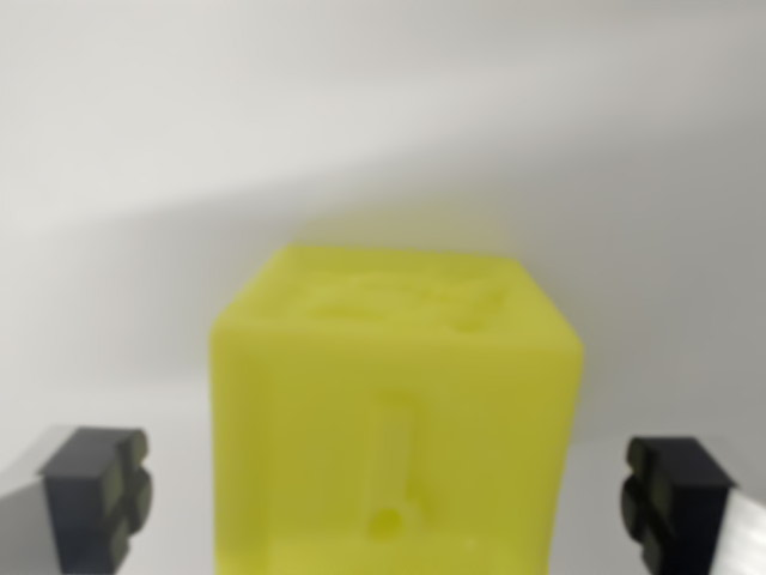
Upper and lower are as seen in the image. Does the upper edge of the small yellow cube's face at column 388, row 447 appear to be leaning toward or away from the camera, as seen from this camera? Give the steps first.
Normal (right, down, forward): x=-0.02, y=0.27, z=-0.96
Result: toward
